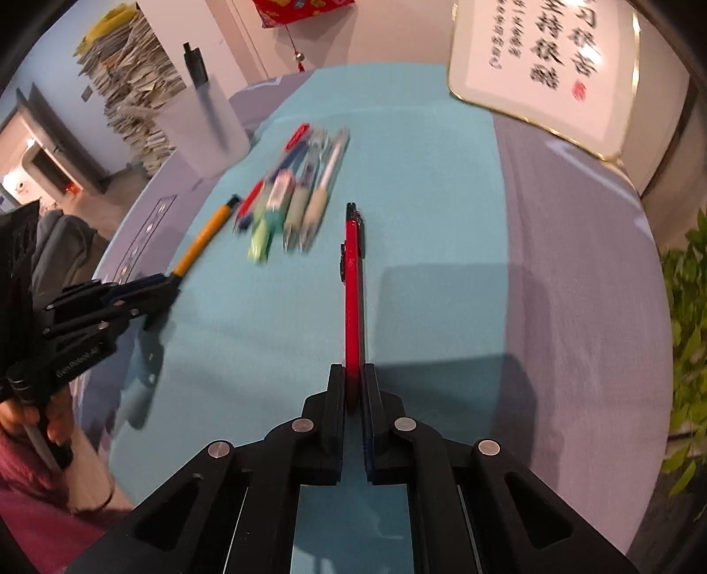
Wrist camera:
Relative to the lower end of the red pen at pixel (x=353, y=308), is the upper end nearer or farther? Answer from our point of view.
Farther.

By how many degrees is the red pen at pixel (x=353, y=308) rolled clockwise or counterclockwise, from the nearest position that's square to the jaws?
Clockwise by 1 degree.

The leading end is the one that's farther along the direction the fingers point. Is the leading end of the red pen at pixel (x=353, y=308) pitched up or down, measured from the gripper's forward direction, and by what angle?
Up by 50 degrees.

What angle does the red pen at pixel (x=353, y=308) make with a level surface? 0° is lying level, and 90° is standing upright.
2 degrees.

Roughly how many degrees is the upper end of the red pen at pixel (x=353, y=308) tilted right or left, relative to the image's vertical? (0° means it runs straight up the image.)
0 degrees.

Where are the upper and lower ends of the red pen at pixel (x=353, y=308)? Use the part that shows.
(x=353, y=202) and (x=352, y=413)

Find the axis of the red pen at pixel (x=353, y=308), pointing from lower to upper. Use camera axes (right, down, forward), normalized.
x=0.00, y=-0.88, z=0.48

